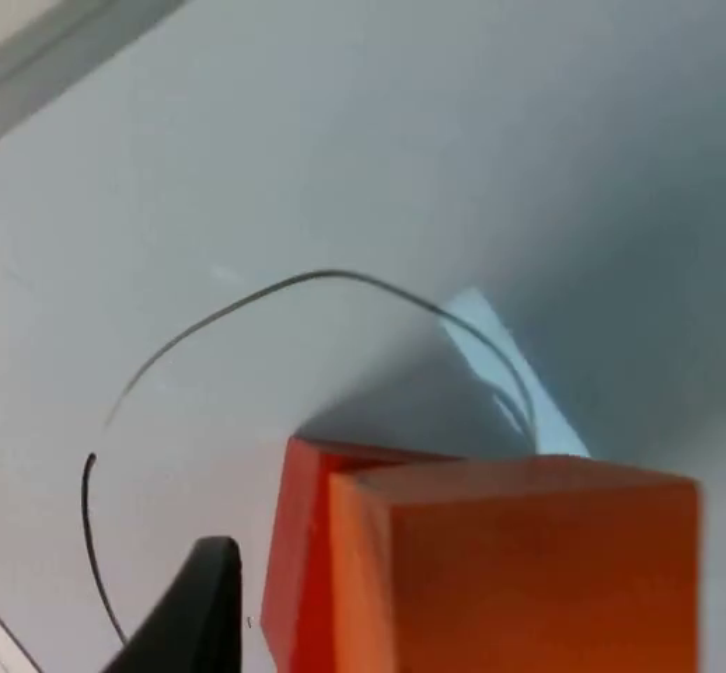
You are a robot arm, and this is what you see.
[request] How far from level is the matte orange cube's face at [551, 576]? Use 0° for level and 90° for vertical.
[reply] 1 deg
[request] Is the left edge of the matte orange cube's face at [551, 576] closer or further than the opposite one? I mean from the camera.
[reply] Closer
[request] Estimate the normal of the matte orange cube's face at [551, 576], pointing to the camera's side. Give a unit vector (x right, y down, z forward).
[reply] (0.23, -0.01, -0.97)
